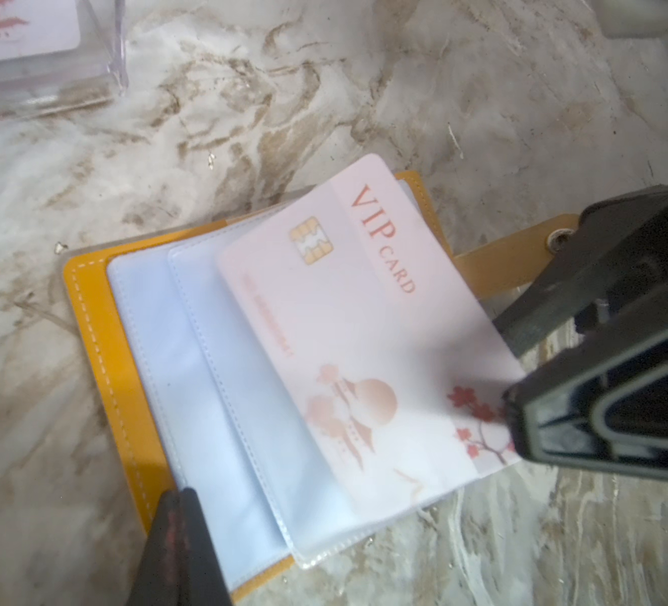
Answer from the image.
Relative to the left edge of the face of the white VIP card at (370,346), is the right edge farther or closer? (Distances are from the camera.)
farther

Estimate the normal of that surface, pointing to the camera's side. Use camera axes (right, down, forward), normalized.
[0.25, -0.13, -0.96]

